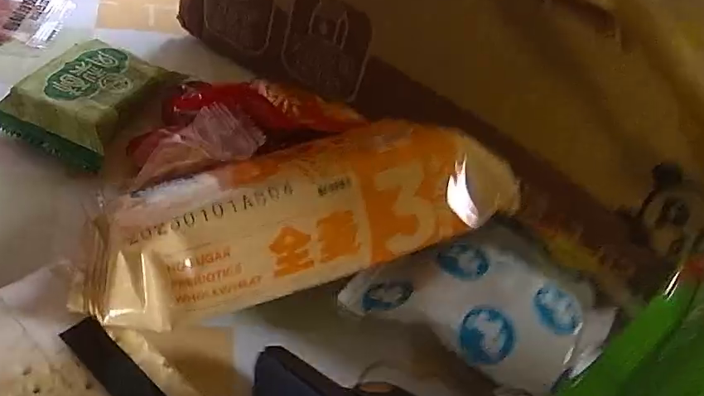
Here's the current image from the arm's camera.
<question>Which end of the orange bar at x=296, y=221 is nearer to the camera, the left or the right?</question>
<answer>left</answer>
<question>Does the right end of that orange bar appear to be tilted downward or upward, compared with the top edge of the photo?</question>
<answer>up</answer>
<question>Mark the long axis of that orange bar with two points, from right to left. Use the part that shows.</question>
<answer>x=507, y=152 and x=79, y=284</answer>
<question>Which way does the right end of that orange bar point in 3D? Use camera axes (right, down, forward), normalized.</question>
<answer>[0.90, -0.27, 0.34]</answer>
